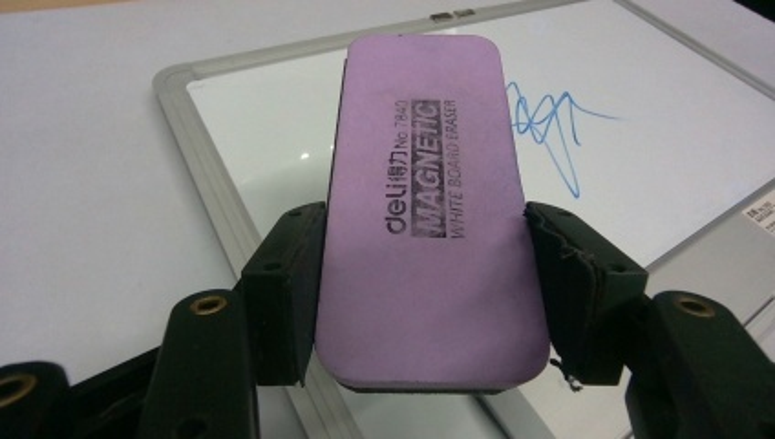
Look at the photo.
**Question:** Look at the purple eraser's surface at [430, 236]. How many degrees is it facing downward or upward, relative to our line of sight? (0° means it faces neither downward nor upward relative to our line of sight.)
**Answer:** Up by 23°.

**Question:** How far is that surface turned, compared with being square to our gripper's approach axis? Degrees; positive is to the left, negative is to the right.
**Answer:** -1

